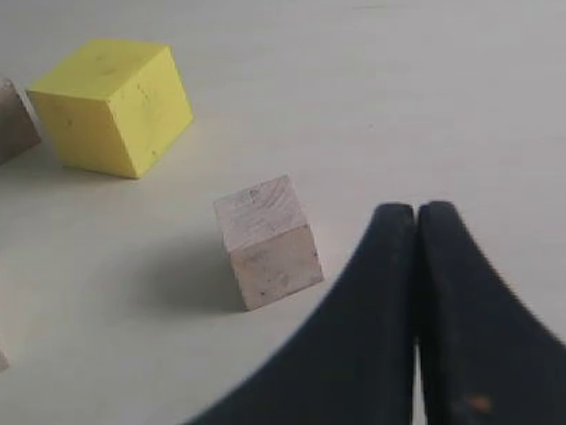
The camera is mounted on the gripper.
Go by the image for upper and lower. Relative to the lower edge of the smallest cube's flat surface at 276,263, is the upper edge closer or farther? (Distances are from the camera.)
closer

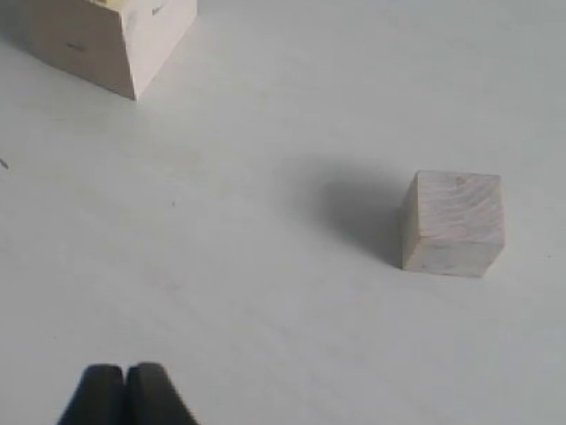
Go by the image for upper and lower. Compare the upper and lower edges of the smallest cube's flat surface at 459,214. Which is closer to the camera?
the lower edge

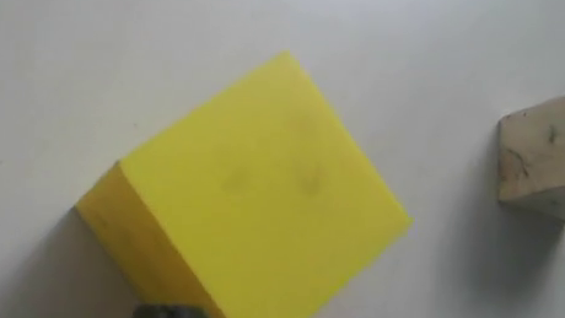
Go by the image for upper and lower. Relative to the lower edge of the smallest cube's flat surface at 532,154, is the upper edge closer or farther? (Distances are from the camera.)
farther

